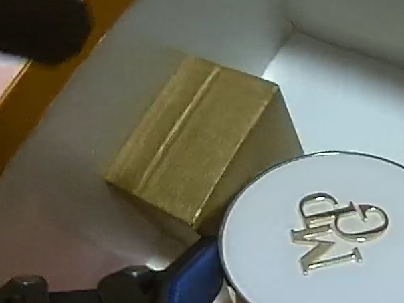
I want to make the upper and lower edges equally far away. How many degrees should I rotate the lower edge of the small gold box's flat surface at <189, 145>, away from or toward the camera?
Turn it 28 degrees away from the camera.
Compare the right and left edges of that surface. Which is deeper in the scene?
Left.
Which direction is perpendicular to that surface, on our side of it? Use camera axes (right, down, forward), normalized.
[-0.26, -0.44, -0.86]
